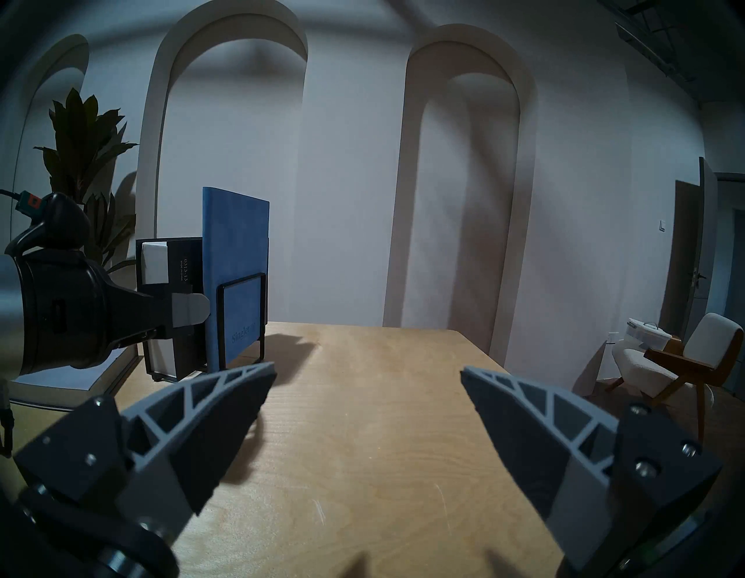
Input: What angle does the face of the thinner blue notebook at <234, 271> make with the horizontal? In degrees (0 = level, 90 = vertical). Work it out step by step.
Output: Normal (right, down, forward): x=0.99, y=0.10, z=-0.03
Up: x=0.08, y=-0.98, z=-0.19
Result: 90°
